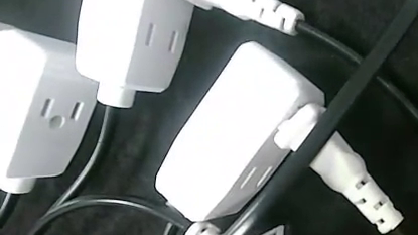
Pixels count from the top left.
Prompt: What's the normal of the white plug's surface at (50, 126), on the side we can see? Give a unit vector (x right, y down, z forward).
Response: [0.69, 0.48, -0.55]

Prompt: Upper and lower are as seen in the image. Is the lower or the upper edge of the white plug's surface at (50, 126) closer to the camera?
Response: upper

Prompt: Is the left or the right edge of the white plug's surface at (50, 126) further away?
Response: right

